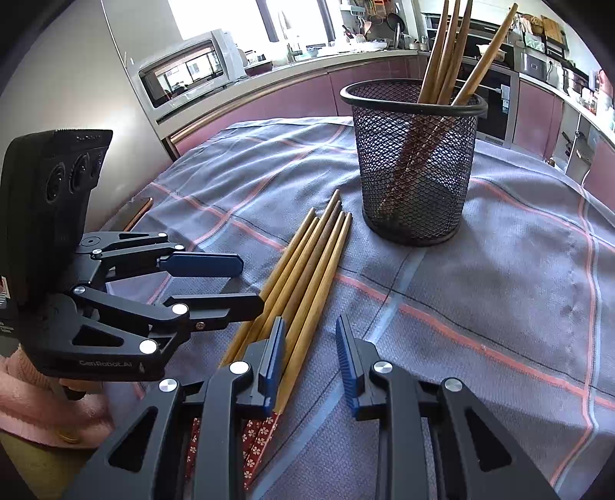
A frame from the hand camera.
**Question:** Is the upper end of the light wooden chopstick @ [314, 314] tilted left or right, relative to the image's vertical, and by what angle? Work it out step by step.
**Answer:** Ends: upper [350, 213]; lower [275, 412]
Result: 21 degrees right

